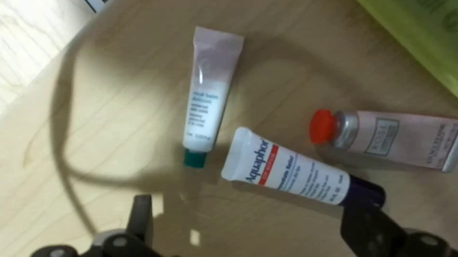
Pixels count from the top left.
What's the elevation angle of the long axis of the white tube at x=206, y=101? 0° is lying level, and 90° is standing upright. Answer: 3°
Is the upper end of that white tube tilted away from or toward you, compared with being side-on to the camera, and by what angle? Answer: toward me by 6°
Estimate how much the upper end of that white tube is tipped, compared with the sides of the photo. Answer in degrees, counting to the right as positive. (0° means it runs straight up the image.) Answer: 11
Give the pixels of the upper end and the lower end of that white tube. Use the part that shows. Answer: x=221, y=30 and x=193, y=167
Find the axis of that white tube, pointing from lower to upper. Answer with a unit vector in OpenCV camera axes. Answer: [0.21, -0.96, -0.17]
